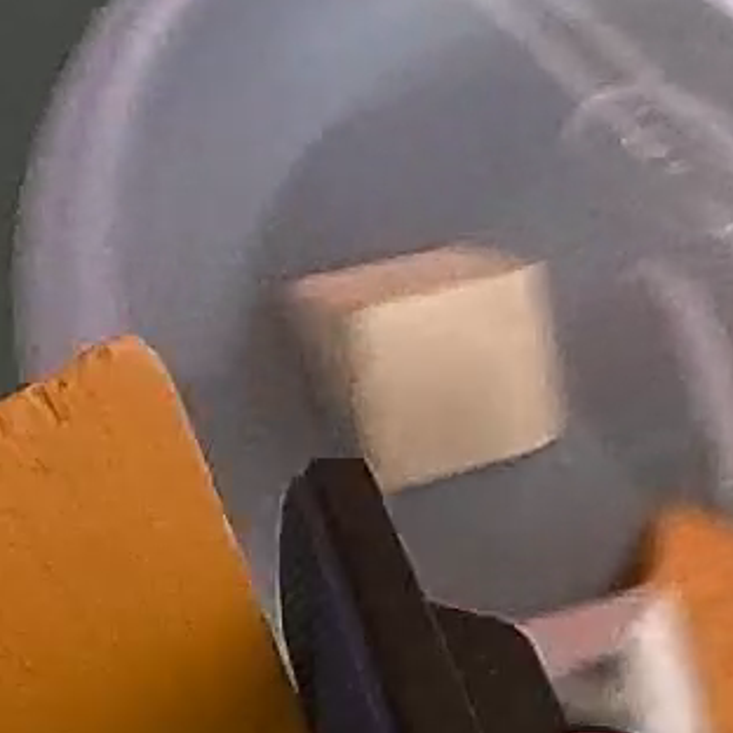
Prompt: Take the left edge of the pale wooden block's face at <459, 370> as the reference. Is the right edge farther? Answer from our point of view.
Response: yes

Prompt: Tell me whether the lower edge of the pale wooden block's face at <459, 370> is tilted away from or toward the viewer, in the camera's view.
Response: away

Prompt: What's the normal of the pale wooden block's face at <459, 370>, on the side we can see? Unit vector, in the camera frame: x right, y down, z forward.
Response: (0.39, 0.19, -0.90)

